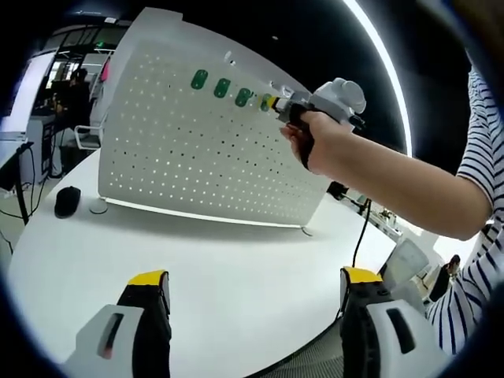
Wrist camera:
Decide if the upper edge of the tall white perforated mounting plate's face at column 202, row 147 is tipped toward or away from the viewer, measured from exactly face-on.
toward the viewer

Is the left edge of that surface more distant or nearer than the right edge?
nearer

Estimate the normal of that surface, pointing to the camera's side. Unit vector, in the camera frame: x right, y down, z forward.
x=0.41, y=0.44, z=-0.79

